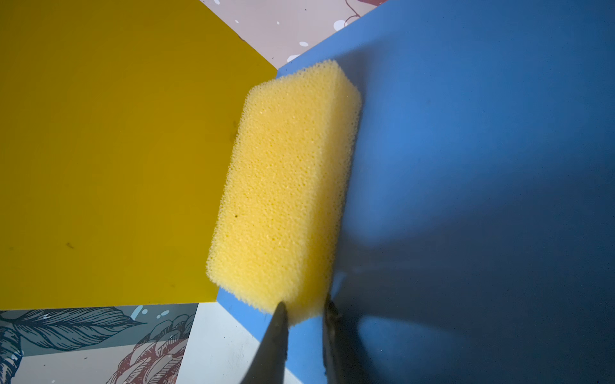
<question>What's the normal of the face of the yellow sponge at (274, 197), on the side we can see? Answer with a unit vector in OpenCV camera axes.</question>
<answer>(-0.58, -0.21, -0.79)</answer>
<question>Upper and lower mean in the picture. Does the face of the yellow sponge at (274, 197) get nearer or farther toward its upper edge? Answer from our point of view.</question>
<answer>farther</answer>
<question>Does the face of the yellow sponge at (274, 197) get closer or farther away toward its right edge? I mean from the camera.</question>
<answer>closer</answer>
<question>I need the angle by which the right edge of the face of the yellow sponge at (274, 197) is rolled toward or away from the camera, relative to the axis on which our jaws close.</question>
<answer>toward the camera by 36 degrees</answer>
